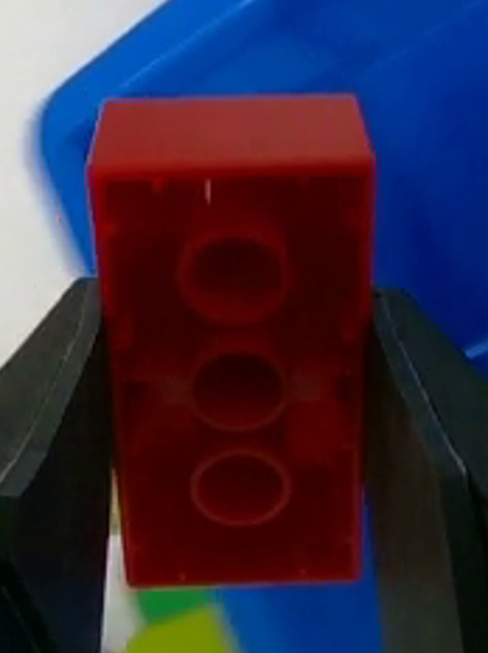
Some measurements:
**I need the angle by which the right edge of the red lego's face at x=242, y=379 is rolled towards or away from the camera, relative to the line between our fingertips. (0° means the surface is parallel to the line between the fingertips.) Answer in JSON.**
{"direction": "away", "degrees": 2}

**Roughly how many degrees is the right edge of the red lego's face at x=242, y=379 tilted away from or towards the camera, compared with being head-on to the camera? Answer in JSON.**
{"direction": "away", "degrees": 2}

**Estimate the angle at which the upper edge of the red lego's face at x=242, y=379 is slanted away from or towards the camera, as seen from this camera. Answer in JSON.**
{"direction": "towards", "degrees": 35}

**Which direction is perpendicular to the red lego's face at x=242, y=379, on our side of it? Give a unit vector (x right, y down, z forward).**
x=0.03, y=0.54, z=-0.84

